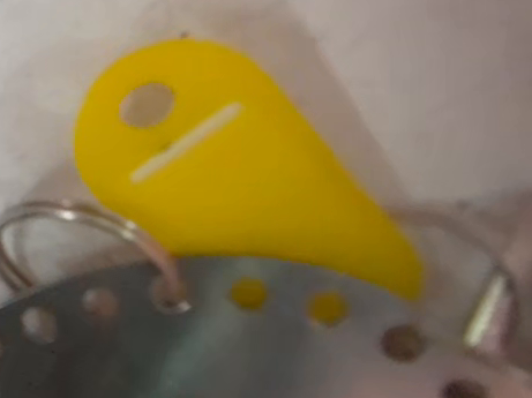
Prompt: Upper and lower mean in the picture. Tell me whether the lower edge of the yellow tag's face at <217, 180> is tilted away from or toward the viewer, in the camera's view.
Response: Away.

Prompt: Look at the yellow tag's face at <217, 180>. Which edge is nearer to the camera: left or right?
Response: Left.

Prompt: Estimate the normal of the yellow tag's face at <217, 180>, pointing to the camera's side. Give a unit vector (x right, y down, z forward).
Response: (0.21, 0.45, -0.87)

